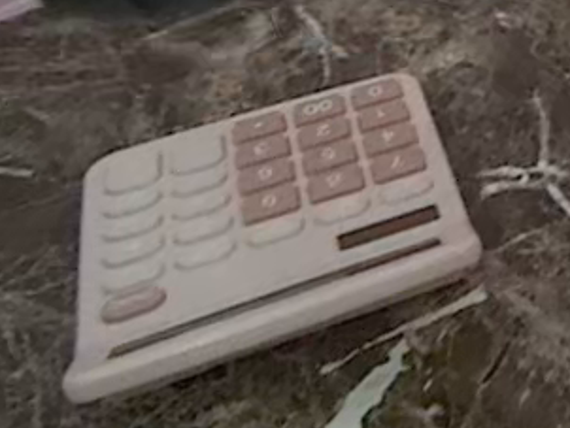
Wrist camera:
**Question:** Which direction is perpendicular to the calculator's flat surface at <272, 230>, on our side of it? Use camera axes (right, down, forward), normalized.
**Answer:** [-0.24, -0.80, -0.55]

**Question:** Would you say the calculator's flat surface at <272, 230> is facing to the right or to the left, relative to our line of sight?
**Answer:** Left.

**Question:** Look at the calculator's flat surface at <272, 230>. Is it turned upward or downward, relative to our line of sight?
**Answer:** Up.

